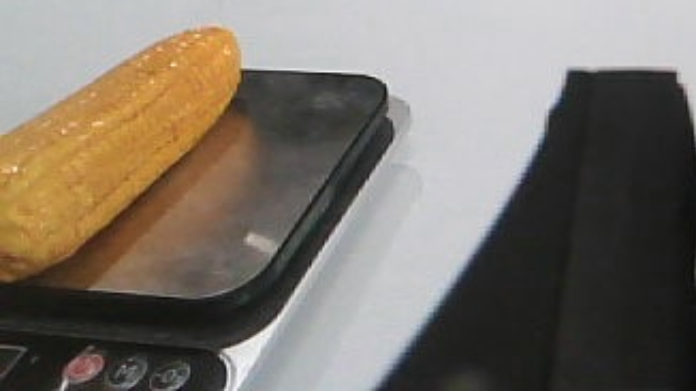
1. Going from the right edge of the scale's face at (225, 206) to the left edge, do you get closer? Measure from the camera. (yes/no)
no
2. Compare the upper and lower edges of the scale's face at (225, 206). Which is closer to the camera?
the lower edge
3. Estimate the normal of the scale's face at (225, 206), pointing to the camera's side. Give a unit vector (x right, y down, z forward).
(-0.14, -0.81, -0.57)
